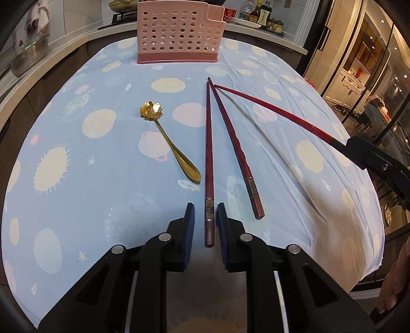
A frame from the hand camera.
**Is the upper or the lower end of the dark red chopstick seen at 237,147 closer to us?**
The lower end.

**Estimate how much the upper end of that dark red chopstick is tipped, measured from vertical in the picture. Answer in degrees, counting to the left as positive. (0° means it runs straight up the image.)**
20

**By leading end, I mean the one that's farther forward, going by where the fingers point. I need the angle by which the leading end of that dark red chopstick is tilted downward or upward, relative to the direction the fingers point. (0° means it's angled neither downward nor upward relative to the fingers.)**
Upward by 43 deg.

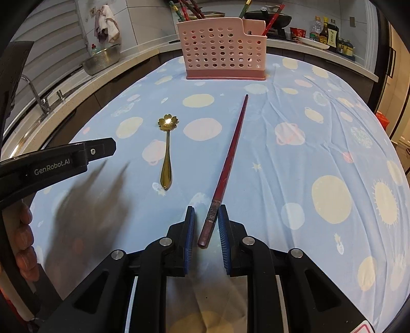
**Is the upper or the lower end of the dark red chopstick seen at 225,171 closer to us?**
The lower end.

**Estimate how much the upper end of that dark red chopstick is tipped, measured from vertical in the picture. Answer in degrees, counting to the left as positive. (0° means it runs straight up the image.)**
-17

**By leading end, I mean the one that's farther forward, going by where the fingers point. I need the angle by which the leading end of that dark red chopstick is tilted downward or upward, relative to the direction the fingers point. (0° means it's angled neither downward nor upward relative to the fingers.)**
Upward by 39 deg.

